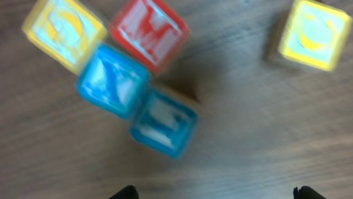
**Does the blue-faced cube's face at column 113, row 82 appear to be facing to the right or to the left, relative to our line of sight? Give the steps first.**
Normal (right, down, forward): (-0.08, 0.14, -0.99)
Result: Left

